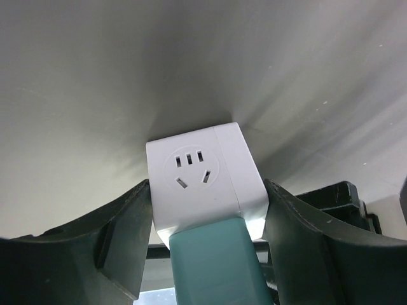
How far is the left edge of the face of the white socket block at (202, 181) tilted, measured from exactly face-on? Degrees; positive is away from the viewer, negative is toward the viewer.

6

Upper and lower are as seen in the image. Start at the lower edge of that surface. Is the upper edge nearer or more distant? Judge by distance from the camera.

More distant.

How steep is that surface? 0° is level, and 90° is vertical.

88°.

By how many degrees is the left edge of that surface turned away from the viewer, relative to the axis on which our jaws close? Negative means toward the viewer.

3

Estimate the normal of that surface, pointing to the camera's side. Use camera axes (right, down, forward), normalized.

[-0.08, -0.59, -0.81]

